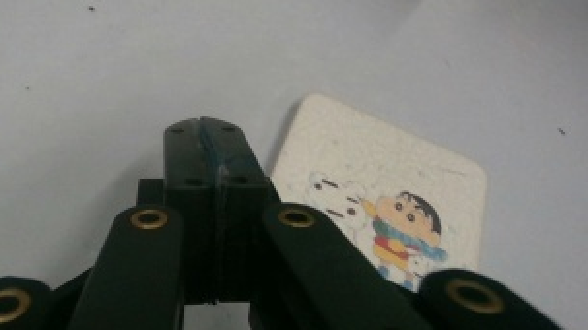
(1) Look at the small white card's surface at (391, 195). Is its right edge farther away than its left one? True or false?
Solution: True
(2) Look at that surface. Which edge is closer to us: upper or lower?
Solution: Lower
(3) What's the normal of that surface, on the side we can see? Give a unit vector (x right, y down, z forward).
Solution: x=0.35, y=-0.50, z=-0.79
